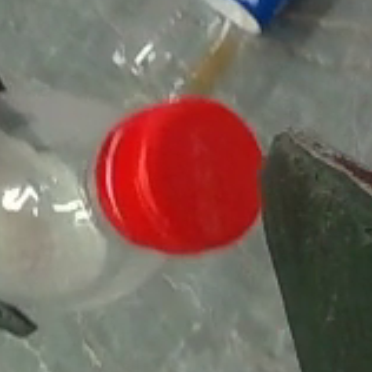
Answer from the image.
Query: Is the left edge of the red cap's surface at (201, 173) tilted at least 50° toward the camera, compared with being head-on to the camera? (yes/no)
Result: No.
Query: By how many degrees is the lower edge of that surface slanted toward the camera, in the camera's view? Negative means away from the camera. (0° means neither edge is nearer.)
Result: 3
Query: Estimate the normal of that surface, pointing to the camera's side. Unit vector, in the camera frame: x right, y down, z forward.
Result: [0.47, -0.03, -0.88]
